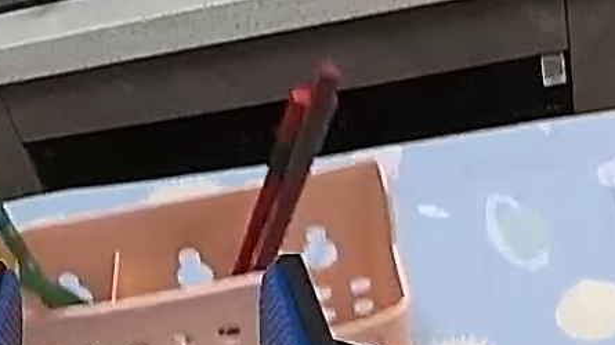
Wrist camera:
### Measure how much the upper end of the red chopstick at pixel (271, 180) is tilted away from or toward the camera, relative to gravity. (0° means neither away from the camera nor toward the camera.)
11° toward.

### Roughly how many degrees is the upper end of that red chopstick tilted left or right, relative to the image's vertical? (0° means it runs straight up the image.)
19° right.

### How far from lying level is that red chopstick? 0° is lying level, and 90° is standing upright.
63°.

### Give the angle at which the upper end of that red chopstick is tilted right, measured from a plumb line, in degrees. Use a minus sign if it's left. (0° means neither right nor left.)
25

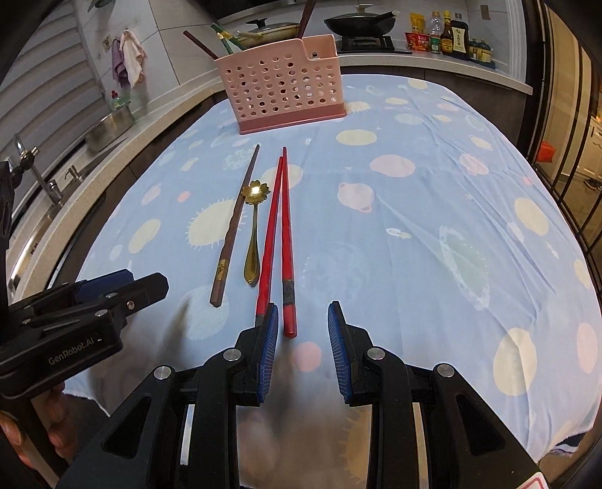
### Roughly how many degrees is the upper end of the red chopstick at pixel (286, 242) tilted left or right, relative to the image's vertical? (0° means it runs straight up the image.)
2° left.

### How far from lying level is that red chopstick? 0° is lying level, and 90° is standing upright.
0°.

